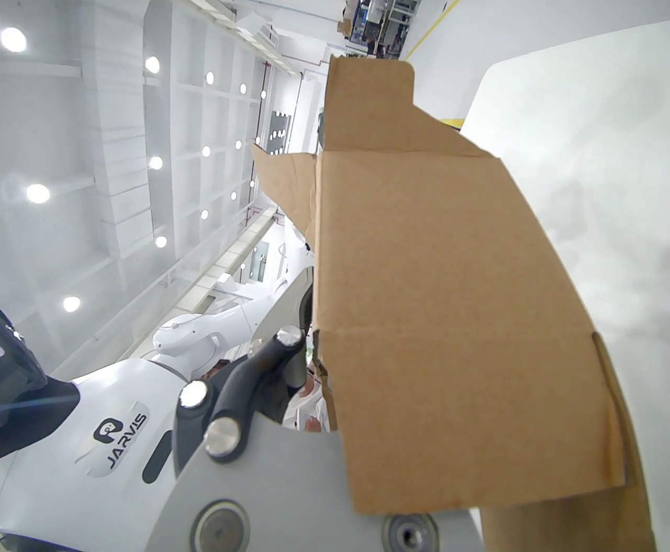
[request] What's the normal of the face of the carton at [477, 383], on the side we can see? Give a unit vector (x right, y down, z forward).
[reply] x=0.01, y=-0.44, z=-0.90
